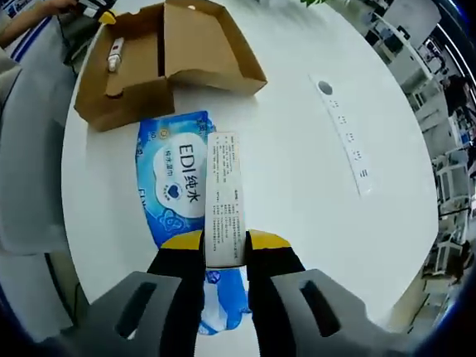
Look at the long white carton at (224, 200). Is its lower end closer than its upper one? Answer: Yes.
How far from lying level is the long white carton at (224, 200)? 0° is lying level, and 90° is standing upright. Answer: 12 degrees.
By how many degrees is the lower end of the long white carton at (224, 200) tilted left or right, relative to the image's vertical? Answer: Right by 2 degrees.
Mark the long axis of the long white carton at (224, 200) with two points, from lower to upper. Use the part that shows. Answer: (226, 267) and (222, 132)
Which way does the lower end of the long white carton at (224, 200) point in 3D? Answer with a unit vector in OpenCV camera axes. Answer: (0.06, 0.92, -0.38)
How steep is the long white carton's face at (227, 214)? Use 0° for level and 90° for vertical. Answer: 14 degrees.
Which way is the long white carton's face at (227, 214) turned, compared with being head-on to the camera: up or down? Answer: Up.
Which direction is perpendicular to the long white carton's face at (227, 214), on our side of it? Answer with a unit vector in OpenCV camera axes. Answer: (0.02, -0.38, -0.92)
